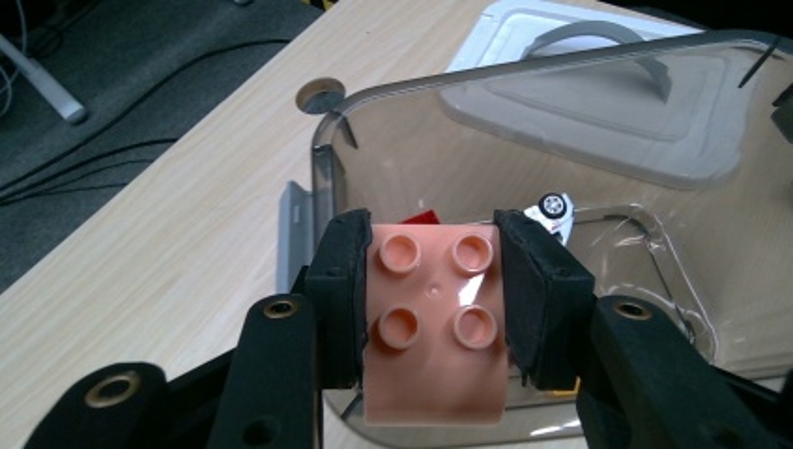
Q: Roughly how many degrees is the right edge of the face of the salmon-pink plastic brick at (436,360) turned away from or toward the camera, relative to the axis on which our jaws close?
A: 0°
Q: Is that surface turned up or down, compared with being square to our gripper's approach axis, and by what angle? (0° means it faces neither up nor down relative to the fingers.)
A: Up by 33°
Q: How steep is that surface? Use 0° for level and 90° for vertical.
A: 15°
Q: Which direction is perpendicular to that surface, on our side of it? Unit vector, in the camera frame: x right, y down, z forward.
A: x=0.00, y=-0.26, z=-0.97
